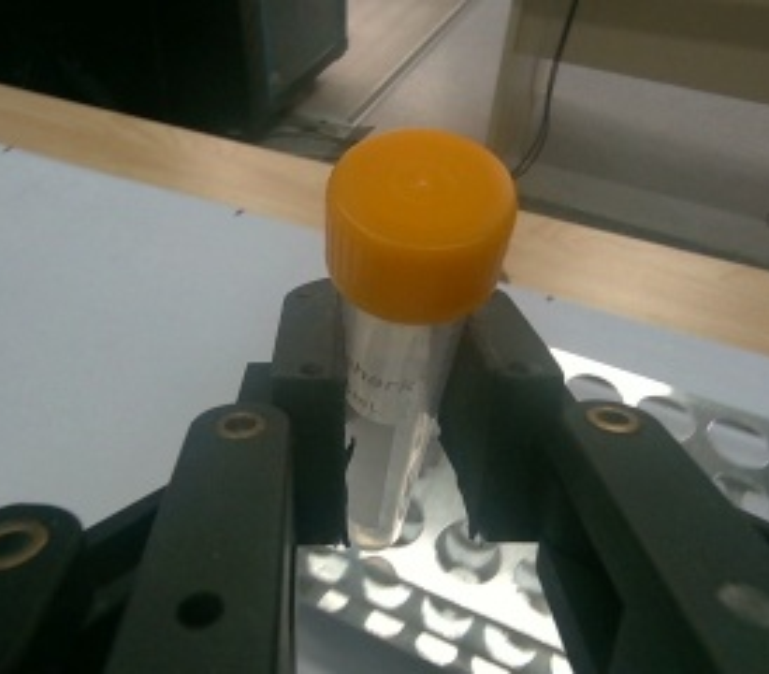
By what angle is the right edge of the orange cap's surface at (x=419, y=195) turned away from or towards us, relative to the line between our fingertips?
towards by 2 degrees
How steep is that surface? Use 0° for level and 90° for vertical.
12 degrees
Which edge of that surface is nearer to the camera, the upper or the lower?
lower
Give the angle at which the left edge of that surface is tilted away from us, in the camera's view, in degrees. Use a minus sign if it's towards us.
-5
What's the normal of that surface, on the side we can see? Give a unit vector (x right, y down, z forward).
x=0.03, y=-0.50, z=-0.87
